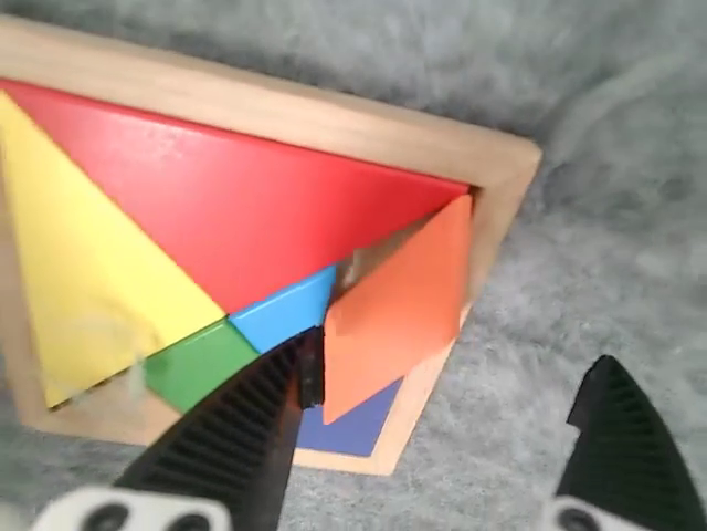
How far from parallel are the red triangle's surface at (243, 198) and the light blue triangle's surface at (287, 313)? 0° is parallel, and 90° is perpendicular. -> 3 deg
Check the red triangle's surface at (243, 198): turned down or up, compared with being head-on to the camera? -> down
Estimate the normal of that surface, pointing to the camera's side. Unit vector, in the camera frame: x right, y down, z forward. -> [-0.03, 0.56, -0.83]
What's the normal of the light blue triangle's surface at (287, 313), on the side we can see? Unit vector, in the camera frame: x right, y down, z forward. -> [0.02, 0.58, -0.82]
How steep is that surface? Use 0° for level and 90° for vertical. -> 1 deg
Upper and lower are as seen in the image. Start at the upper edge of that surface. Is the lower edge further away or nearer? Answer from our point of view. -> further away
